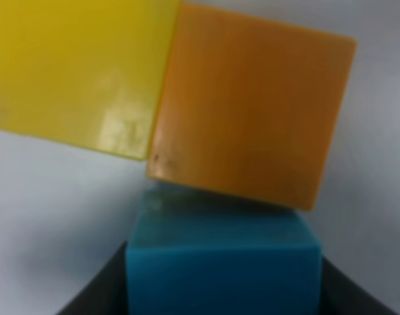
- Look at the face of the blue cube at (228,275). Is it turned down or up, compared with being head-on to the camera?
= down
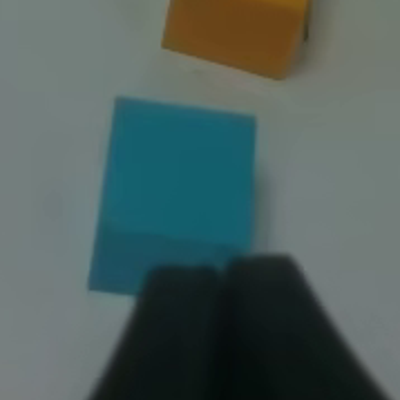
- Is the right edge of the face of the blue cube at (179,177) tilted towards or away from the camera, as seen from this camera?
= away
